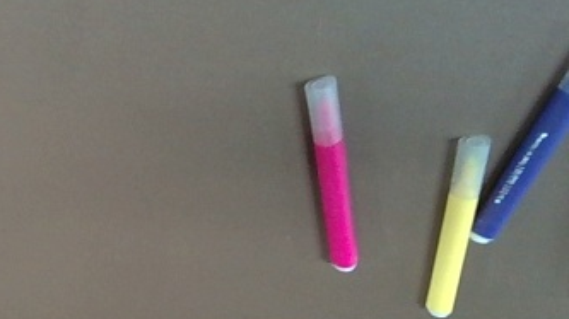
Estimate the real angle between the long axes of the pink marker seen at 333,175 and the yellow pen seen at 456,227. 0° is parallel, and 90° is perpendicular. 9°.
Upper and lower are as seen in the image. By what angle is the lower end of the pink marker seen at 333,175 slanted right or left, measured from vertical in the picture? 7° right.
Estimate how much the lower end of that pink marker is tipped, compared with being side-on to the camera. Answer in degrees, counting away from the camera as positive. 34
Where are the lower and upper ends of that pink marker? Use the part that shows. 344,271 and 320,77
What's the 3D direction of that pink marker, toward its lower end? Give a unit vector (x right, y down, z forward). x=0.16, y=0.84, z=0.52
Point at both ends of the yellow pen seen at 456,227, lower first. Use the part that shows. 437,316 and 476,135
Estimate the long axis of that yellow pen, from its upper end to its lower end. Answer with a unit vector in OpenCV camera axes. x=0.00, y=0.87, z=0.49
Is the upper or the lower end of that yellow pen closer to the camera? Upper.
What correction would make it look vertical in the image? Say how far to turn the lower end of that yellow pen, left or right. Turn it 12° right.
